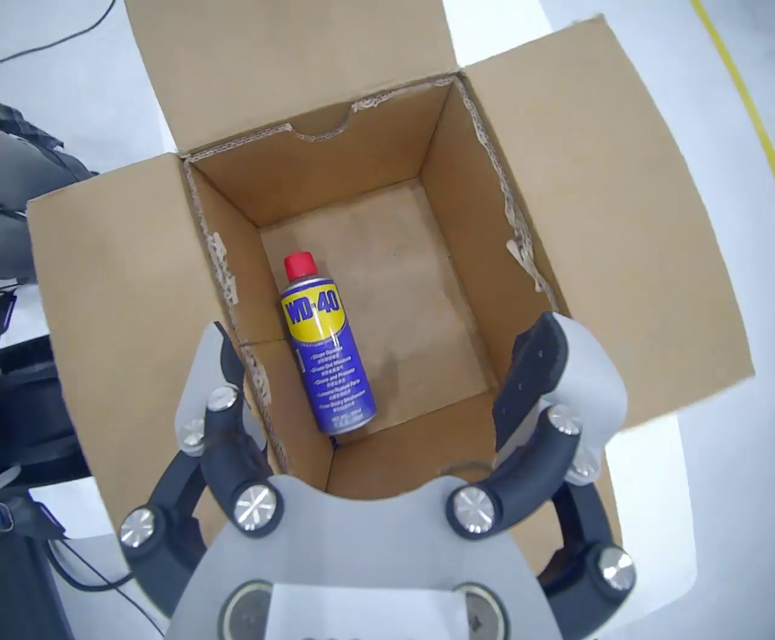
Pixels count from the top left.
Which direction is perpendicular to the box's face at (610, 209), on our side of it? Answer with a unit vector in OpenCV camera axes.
(-0.13, 0.04, -0.99)

